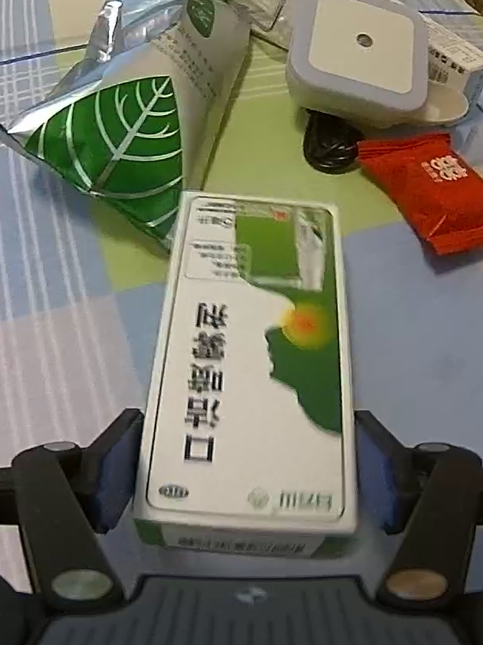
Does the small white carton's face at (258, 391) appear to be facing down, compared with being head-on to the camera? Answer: no
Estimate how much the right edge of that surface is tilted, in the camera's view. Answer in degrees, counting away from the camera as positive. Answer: 7
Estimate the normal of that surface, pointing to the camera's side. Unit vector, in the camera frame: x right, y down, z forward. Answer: [0.08, -0.55, -0.83]
